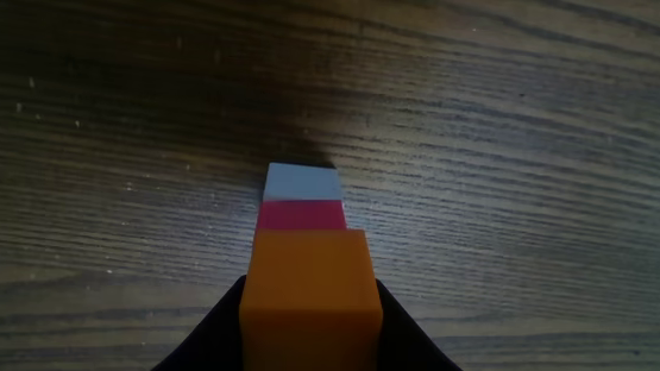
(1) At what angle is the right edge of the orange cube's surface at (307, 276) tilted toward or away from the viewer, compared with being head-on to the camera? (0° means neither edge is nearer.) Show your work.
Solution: Normal (right, down, forward): x=0.09, y=-0.84, z=-0.54
Result: 4 deg away from the viewer
